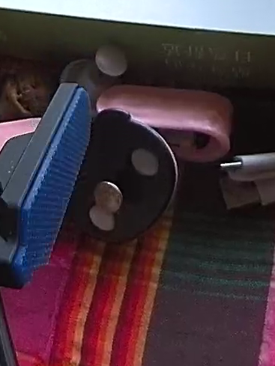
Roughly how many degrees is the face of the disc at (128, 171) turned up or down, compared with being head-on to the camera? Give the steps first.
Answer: Normal (right, down, forward): [-0.32, 0.22, -0.92]
Result: Down by 12 deg
